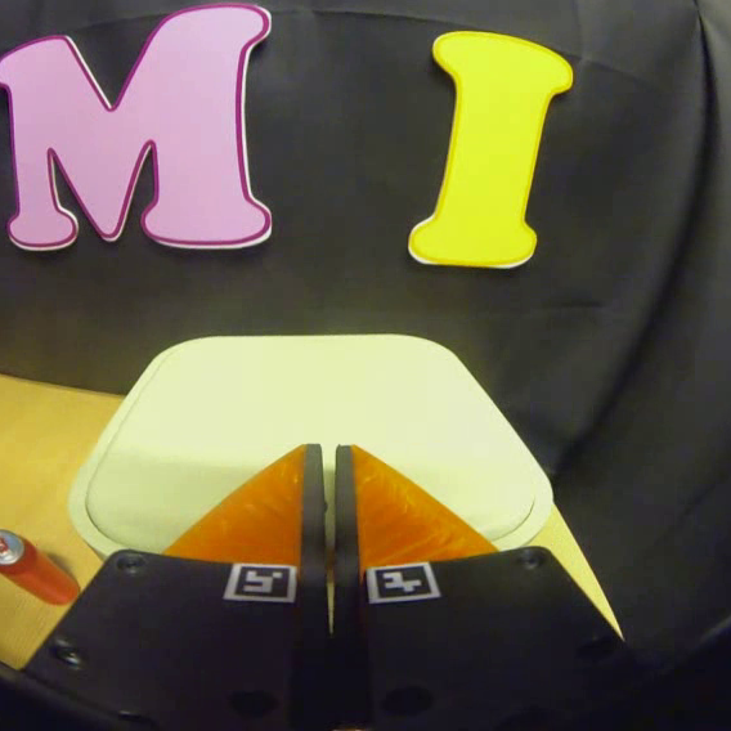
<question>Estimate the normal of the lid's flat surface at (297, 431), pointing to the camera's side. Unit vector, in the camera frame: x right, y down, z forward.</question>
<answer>(0.04, -0.87, -0.49)</answer>
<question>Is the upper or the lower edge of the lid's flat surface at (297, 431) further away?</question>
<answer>Upper</answer>
